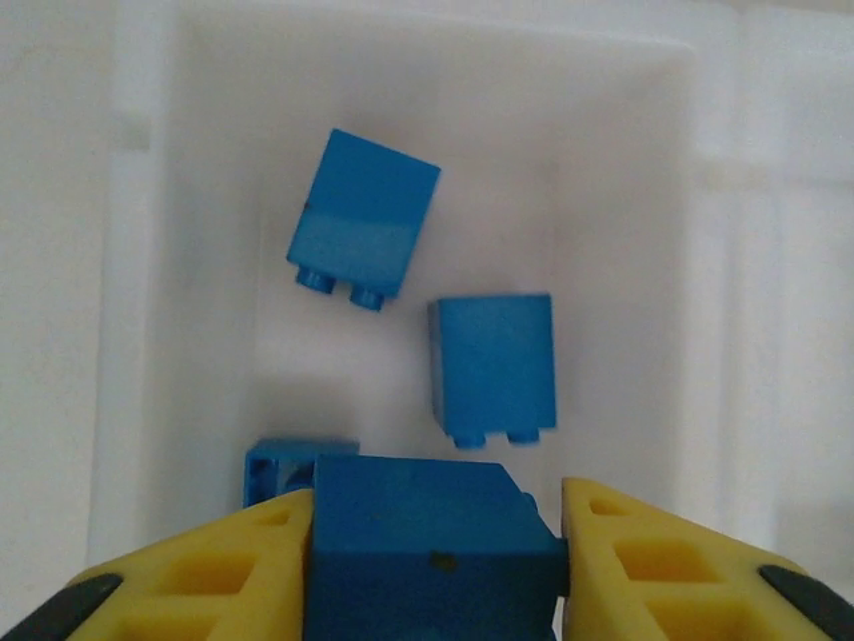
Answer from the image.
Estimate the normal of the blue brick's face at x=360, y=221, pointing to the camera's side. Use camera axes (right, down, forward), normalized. x=0.14, y=0.01, z=-0.99
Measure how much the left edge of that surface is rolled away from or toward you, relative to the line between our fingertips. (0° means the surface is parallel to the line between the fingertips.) Toward by 9 degrees
